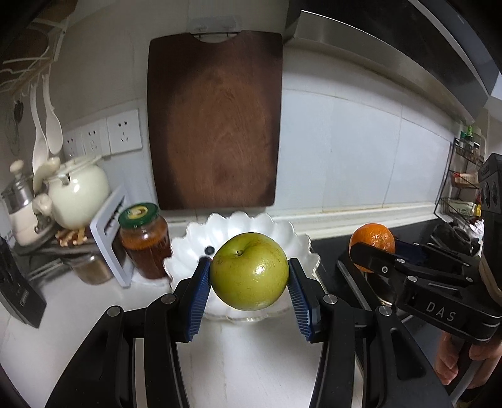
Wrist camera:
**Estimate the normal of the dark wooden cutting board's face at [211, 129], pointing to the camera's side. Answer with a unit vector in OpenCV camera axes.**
[0.13, 0.46, -0.88]

